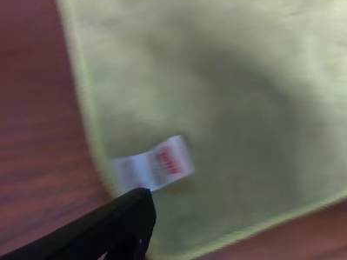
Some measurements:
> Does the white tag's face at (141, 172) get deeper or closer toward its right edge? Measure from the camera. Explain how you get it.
Normal (right, down, forward): x=-0.09, y=-0.22, z=-0.97
Result: closer
